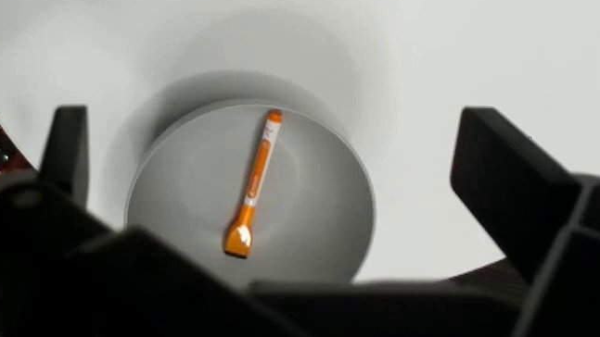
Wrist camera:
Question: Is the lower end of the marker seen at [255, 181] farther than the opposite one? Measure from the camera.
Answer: Yes.

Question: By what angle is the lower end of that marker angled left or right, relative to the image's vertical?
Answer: Left by 17 degrees.

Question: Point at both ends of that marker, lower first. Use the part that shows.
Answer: [233, 255] and [277, 109]

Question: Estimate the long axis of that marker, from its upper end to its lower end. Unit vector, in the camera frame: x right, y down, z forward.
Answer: x=-0.30, y=0.91, z=0.27

